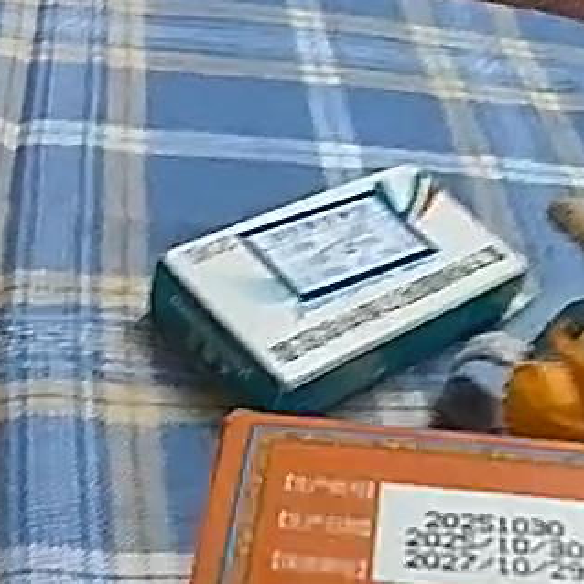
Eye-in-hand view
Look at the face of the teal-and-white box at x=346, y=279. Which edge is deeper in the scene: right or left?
the right edge
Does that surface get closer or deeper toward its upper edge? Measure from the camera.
deeper
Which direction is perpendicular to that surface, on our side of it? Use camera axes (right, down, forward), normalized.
[0.22, -0.71, -0.66]
